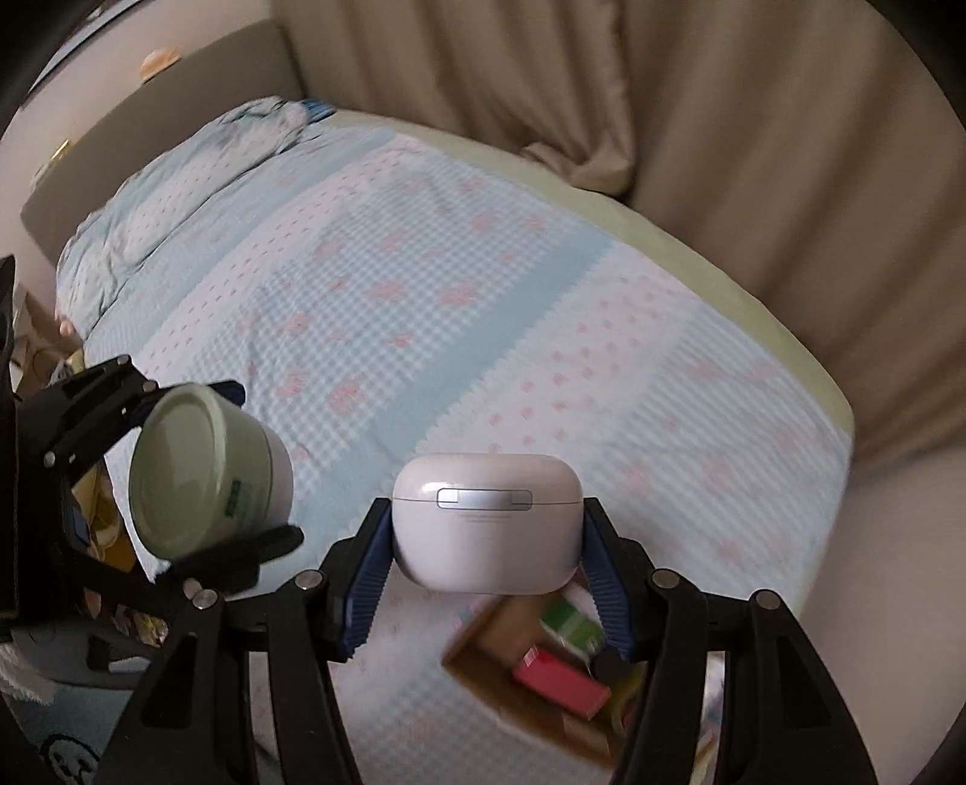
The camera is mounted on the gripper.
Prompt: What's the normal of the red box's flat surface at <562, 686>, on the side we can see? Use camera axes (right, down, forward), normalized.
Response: [-0.10, -0.40, -0.91]

